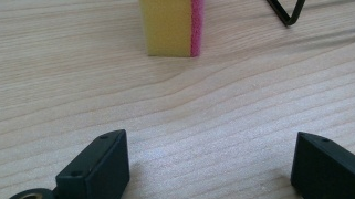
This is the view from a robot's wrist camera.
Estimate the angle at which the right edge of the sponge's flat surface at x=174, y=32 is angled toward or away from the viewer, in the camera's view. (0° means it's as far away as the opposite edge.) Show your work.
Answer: Normal (right, down, forward): (-0.09, 0.80, -0.59)
Result: 7° toward
